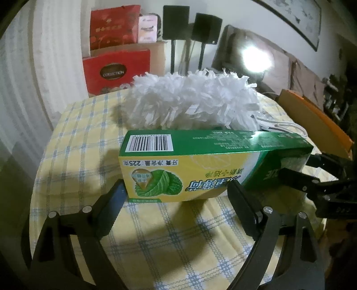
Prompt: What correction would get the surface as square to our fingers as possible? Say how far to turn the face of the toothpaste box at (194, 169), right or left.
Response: turn it left by 6 degrees

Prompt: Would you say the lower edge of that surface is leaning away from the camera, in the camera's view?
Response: yes

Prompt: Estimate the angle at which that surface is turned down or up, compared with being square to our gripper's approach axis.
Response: down by 17 degrees

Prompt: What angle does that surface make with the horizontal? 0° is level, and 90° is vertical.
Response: 77 degrees

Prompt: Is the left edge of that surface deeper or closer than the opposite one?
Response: closer

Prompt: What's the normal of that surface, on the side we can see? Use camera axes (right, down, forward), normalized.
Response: x=0.12, y=0.55, z=-0.83

